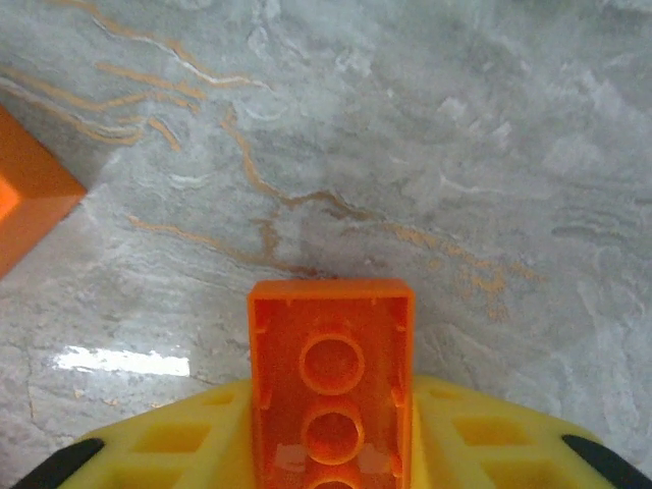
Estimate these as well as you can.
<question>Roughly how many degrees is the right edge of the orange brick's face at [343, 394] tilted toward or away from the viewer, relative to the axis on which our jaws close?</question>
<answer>0 degrees</answer>
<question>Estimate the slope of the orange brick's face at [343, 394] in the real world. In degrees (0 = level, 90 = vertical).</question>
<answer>2 degrees</answer>
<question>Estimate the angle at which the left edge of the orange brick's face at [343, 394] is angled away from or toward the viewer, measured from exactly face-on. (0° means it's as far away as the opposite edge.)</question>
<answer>Toward by 2 degrees</answer>
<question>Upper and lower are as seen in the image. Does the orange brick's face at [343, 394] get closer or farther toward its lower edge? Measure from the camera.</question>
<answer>Farther</answer>
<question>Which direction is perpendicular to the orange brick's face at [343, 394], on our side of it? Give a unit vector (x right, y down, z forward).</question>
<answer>x=0.00, y=0.14, z=-0.99</answer>
